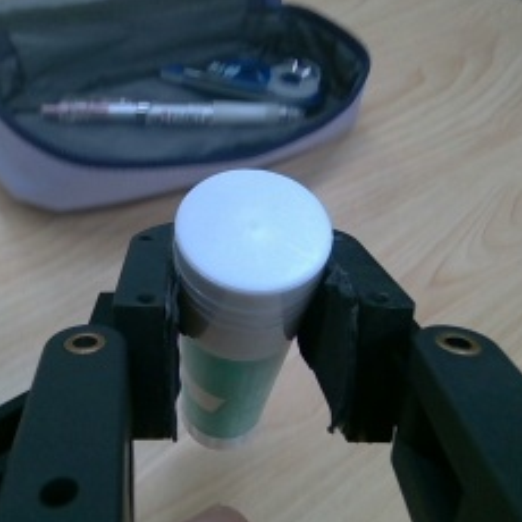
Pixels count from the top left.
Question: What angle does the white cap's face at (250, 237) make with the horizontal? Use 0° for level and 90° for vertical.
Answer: 5 degrees

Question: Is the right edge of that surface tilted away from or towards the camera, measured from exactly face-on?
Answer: away from the camera

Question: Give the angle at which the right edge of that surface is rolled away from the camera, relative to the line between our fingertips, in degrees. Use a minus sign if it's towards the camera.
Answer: 2

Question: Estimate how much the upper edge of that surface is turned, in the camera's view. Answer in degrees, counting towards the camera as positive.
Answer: -40

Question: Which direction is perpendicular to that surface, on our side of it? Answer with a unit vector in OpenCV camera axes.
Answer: [0.14, -0.60, -0.78]

